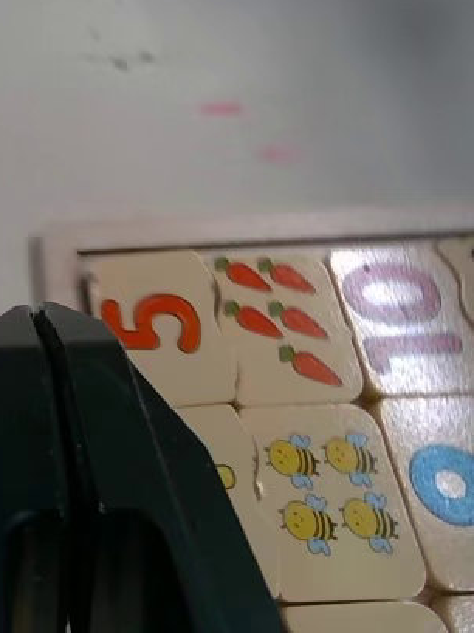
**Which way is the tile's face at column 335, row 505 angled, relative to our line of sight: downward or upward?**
Upward.

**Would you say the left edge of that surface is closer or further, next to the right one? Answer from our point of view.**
Closer.

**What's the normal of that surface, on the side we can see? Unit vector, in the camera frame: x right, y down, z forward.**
x=0.30, y=-0.43, z=-0.85

